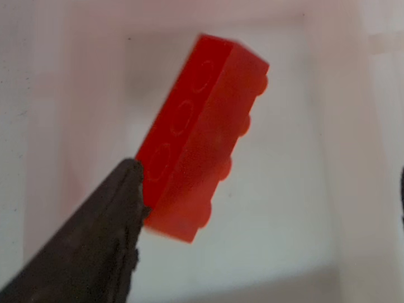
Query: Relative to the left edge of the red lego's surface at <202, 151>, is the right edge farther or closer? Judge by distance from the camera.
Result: farther
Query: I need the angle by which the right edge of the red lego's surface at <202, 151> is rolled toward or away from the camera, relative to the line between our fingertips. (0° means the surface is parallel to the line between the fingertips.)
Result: 31 degrees away
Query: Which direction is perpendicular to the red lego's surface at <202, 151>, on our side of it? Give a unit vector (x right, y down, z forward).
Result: [0.37, 0.26, -0.89]
